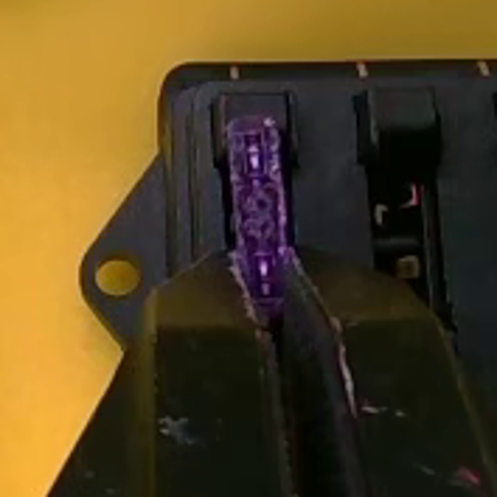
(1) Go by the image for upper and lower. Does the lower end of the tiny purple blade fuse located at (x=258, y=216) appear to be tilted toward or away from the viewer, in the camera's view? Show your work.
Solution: Ends: lower (x=265, y=315); upper (x=252, y=118)
Axis, upper to lower (right, down, forward): [0.04, 0.79, -0.61]
Result: toward
